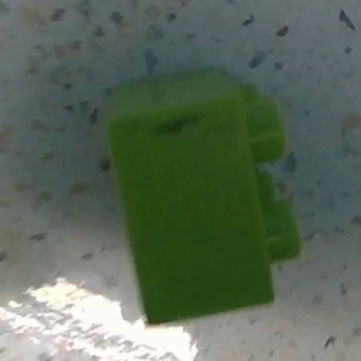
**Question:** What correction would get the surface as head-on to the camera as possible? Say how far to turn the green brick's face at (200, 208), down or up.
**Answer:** Turn it up by 19°.

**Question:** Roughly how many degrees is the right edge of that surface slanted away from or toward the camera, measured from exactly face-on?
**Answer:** Away by 7°.

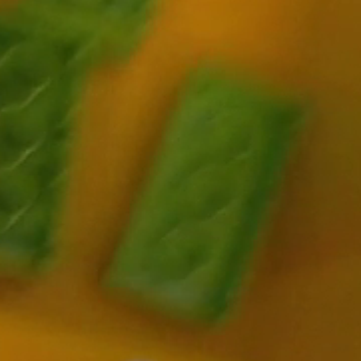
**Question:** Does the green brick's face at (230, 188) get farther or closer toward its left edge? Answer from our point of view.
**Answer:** Closer.

